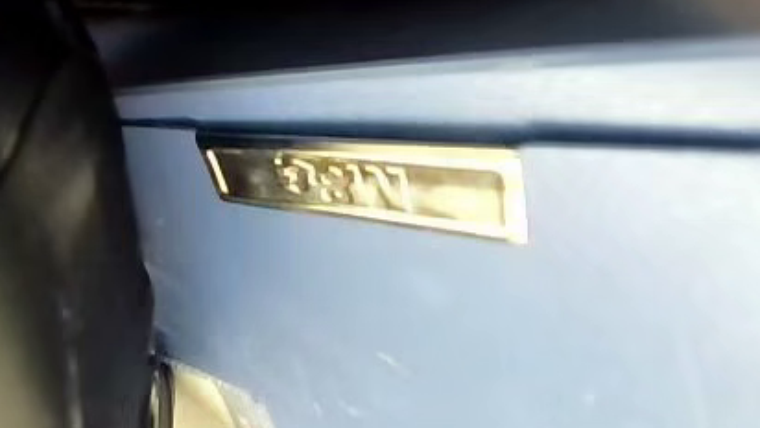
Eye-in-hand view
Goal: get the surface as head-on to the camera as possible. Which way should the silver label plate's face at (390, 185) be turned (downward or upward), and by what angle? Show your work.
Normal (right, down, forward): [-0.21, 0.64, -0.74]
Result: Turn it 38° up.

